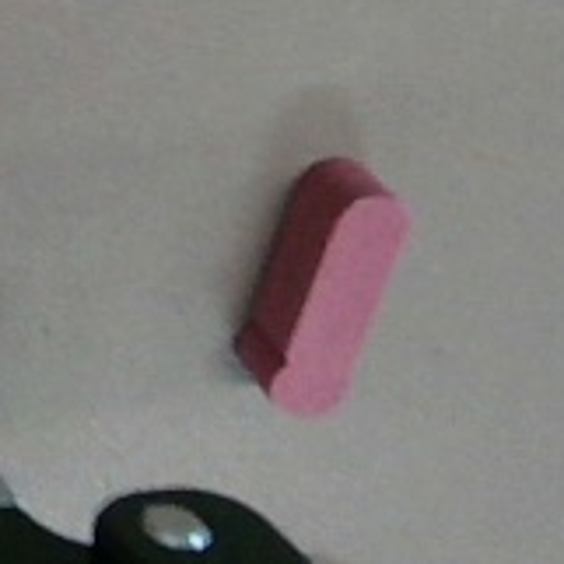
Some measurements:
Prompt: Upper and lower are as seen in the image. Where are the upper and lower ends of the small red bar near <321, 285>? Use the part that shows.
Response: <365, 163> and <277, 408>

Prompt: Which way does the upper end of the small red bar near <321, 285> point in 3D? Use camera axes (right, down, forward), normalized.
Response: x=0.32, y=-0.84, z=-0.43

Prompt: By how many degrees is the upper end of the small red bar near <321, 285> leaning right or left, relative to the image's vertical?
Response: Right by 20°.

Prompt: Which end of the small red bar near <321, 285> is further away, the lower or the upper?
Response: Lower.

